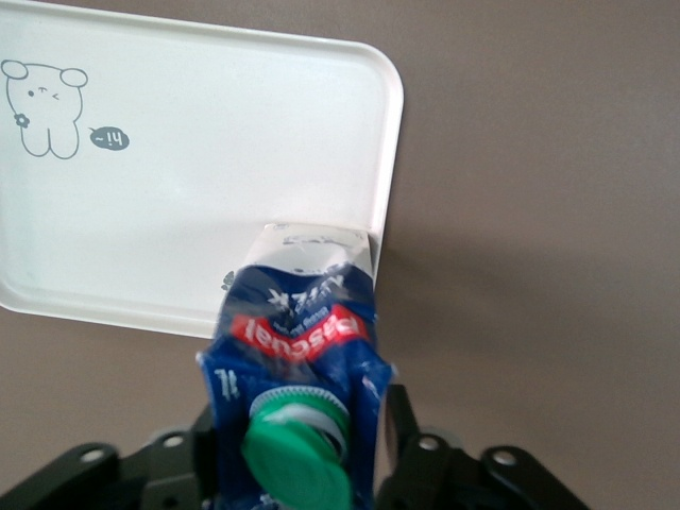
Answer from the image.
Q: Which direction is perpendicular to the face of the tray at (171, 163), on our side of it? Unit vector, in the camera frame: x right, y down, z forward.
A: x=-0.05, y=0.26, z=-0.96
